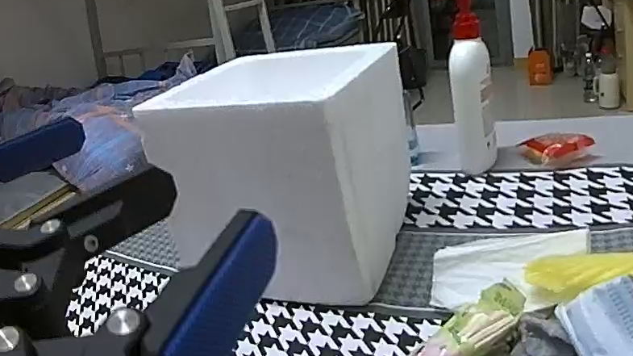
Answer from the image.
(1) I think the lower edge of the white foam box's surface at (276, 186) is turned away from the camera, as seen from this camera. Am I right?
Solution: yes
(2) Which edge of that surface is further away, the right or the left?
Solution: left
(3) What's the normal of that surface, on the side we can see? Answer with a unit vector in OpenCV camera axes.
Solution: (-0.38, 0.44, -0.81)
